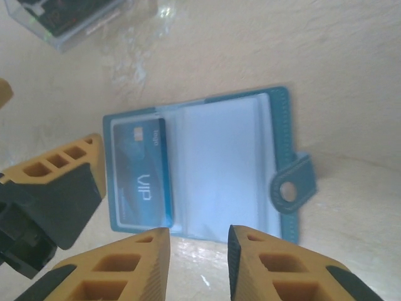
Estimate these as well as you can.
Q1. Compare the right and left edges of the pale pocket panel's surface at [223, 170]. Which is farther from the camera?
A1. Left

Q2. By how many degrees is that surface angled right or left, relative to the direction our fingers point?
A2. 29° left

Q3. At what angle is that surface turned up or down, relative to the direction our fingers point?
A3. 26° up

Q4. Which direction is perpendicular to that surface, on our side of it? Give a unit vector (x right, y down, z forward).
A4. [-0.45, 0.01, -0.89]

